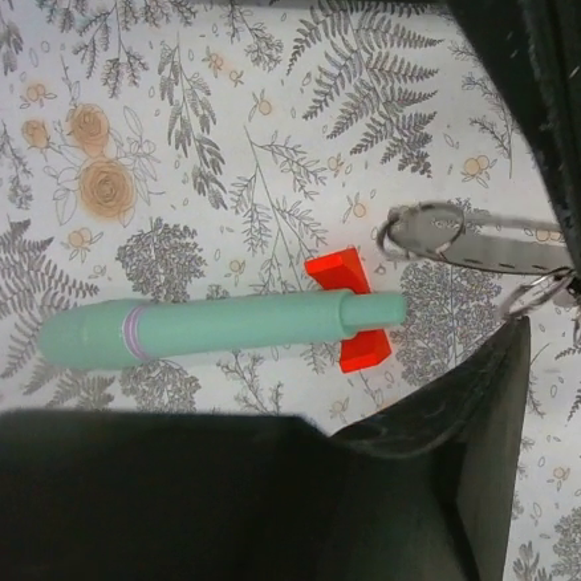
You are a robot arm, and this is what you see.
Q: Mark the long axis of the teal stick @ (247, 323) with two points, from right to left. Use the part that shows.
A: (406, 309) and (37, 342)
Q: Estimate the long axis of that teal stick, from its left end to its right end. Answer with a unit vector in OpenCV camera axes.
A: x=0.87, y=-0.08, z=-0.49
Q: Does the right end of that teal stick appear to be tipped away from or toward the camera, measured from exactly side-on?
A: toward the camera
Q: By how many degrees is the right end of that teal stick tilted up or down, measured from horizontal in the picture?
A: 5 degrees up
